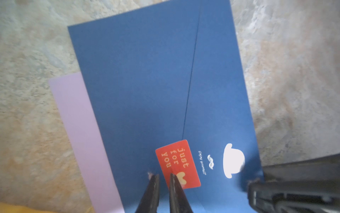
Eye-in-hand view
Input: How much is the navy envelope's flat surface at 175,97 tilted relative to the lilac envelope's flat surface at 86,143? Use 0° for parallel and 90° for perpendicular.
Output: 1°
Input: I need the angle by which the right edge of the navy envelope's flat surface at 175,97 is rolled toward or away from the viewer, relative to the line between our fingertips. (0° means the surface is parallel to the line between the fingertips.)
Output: away from the viewer by 4°
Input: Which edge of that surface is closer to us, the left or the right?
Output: the left edge
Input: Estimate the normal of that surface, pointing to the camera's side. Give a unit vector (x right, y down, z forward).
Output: (0.10, 0.06, -0.99)
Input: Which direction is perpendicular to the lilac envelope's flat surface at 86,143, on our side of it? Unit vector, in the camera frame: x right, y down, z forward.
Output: (0.10, 0.08, -0.99)
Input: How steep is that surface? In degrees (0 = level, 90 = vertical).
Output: 1°
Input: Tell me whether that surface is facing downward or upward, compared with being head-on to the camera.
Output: downward
